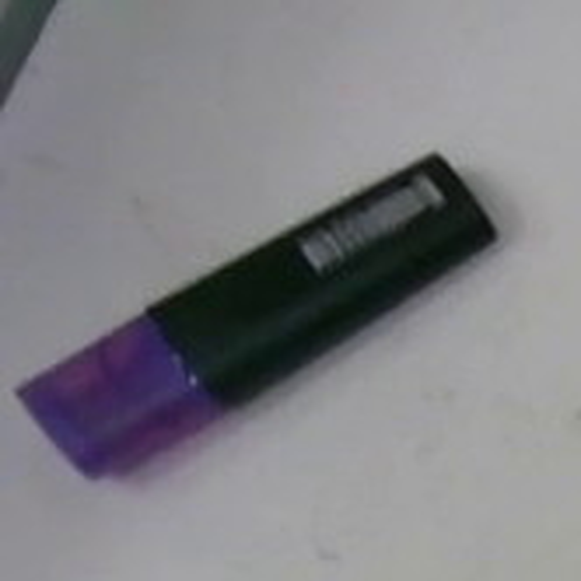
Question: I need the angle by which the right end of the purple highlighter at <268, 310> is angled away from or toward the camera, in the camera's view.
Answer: toward by 2 degrees

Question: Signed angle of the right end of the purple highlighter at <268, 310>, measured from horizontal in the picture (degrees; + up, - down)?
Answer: 31

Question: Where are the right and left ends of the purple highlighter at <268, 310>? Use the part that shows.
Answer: <468, 190> and <51, 440>

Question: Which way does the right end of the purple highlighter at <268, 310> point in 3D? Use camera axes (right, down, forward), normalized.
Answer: x=0.82, y=-0.58, z=-0.02

